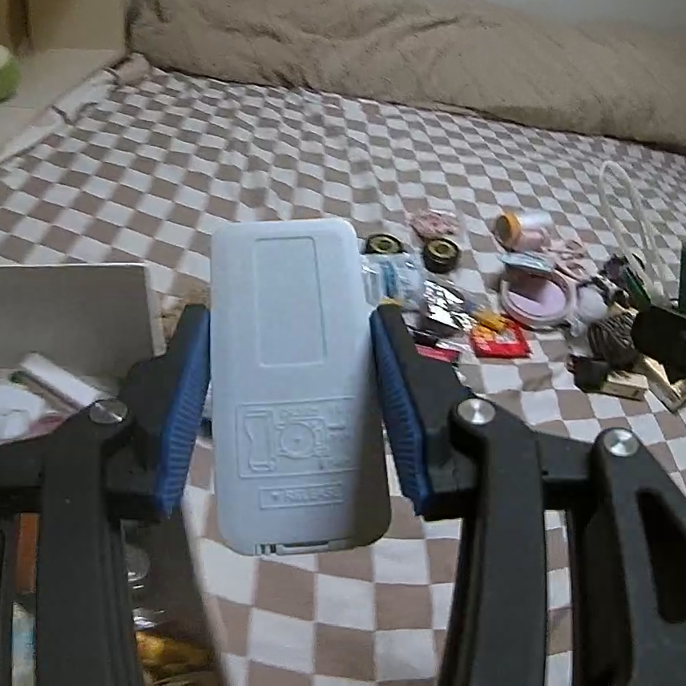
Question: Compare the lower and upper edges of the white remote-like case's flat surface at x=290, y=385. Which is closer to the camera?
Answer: the lower edge

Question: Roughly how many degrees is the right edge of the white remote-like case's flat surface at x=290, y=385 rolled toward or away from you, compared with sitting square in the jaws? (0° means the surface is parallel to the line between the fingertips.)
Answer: away from me by 1°

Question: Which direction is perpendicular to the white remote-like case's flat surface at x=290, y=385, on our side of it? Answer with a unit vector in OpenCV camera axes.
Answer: [0.13, -0.28, -0.95]

